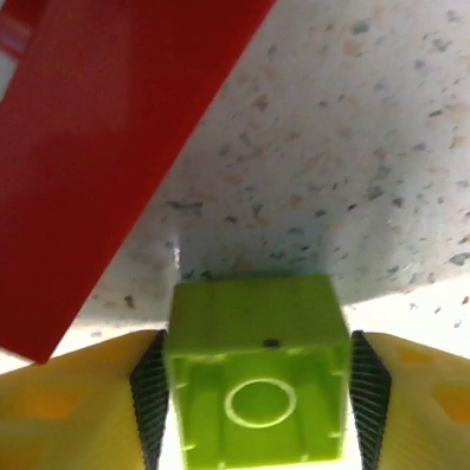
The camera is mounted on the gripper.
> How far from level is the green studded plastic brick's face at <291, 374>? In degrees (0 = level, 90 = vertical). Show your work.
Normal (right, down, forward): x=0.02, y=0.46, z=-0.89
Up: x=0.03, y=0.51, z=-0.86
Result: 3°
